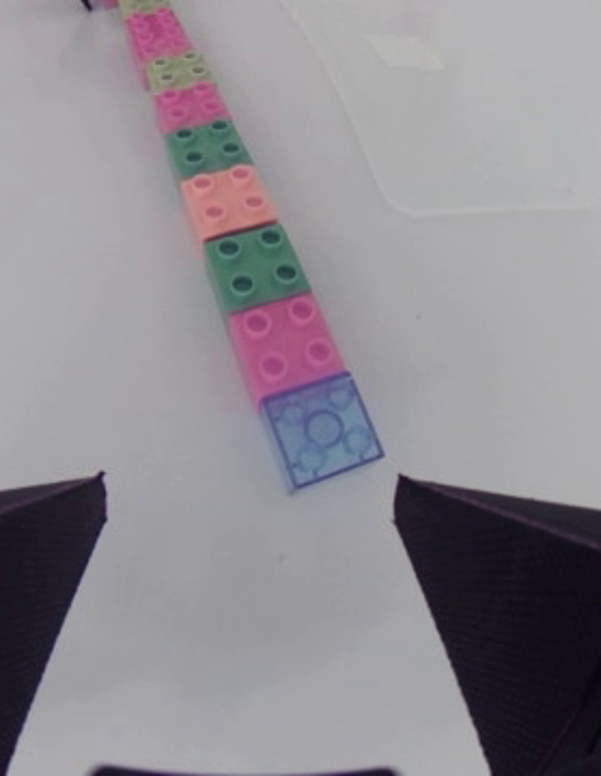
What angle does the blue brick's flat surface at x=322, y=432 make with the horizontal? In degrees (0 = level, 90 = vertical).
3 deg.
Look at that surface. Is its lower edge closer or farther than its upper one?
Closer.
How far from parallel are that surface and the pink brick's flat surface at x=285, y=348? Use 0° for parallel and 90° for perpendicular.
1 deg.
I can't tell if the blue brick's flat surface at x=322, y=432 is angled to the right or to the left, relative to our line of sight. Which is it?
Right.
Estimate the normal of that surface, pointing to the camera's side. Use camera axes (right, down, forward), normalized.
(0.11, -0.28, -0.95)
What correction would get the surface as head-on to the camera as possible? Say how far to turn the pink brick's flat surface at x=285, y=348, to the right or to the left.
Turn it left by 5 deg.
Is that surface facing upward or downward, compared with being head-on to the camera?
Up.
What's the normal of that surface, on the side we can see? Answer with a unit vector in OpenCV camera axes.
(0.11, -0.30, -0.95)
